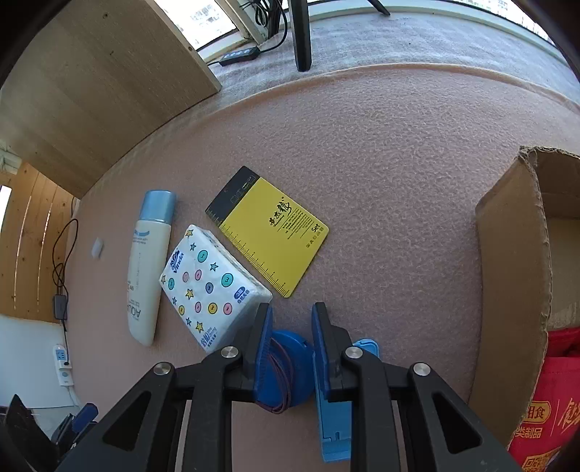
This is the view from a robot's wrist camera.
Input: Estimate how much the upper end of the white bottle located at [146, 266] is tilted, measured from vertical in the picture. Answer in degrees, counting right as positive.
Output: 7
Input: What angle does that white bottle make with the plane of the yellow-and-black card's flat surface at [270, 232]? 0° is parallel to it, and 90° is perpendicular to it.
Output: 2°
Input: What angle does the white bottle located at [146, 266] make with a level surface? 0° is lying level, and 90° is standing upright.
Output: 2°
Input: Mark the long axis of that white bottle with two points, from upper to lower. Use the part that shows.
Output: [162, 189] and [142, 345]
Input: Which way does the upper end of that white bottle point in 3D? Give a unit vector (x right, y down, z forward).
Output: (0.14, -0.98, 0.16)
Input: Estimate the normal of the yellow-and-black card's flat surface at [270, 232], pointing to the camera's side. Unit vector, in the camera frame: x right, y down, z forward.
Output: (-0.38, -0.24, -0.90)
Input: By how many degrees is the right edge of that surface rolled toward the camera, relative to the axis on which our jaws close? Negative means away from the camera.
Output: 22
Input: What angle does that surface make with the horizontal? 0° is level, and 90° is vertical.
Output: 0°
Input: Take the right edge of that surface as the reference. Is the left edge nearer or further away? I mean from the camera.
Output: further away
